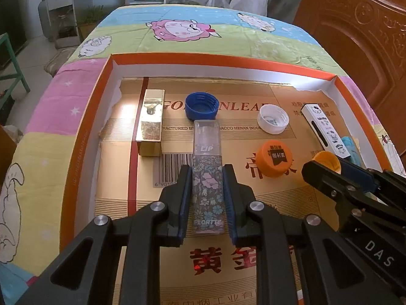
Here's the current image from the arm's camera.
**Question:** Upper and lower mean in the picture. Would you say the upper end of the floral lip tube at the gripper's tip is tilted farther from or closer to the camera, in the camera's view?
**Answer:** farther

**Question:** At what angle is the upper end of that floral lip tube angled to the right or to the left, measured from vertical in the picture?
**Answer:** left by 1°

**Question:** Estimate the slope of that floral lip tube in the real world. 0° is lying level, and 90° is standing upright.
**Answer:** 3°

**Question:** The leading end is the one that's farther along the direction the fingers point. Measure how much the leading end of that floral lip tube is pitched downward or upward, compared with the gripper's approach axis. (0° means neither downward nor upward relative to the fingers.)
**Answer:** up by 38°

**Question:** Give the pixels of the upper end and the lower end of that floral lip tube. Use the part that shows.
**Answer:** (x=207, y=120) and (x=208, y=233)

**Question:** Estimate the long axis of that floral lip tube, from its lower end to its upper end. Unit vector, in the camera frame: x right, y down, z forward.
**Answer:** x=0.00, y=-0.88, z=0.47

